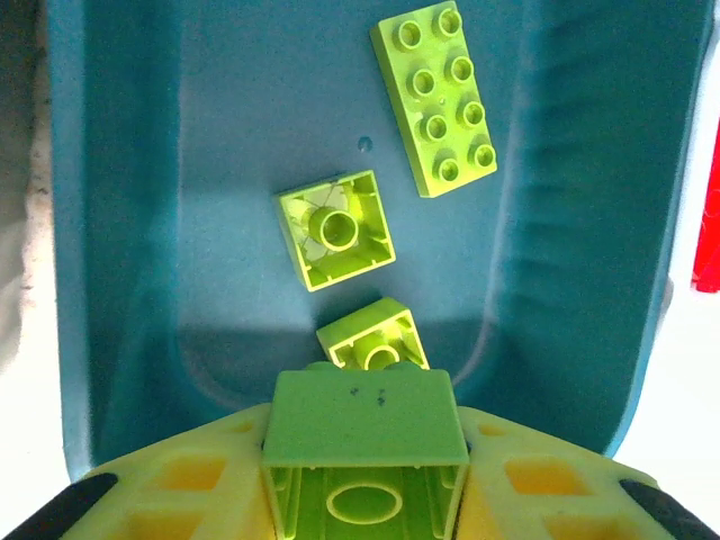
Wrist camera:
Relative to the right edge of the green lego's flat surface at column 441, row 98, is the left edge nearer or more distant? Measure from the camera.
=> nearer
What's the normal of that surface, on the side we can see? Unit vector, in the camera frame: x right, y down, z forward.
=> [0.31, 0.18, -0.94]
